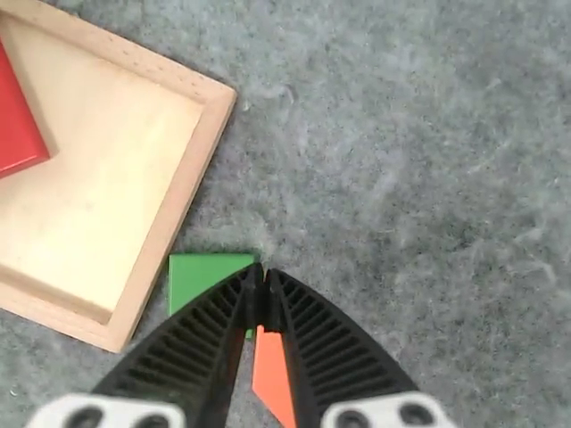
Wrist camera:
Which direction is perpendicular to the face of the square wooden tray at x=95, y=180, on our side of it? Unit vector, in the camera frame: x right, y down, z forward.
[0.02, 0.02, -1.00]

